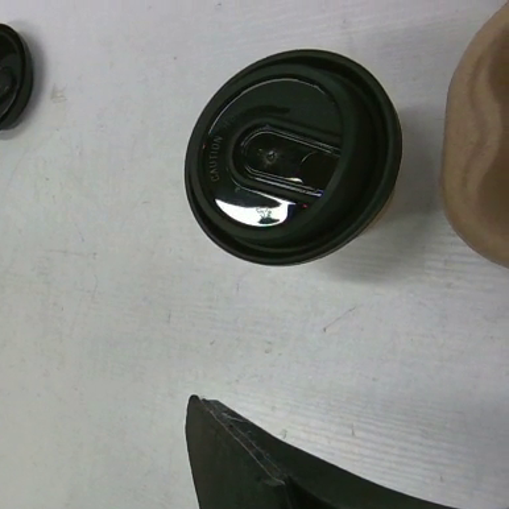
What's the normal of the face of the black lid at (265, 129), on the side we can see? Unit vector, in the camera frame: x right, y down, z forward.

(-0.35, -0.07, -0.93)

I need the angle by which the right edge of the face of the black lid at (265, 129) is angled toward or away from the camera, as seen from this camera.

21 degrees toward

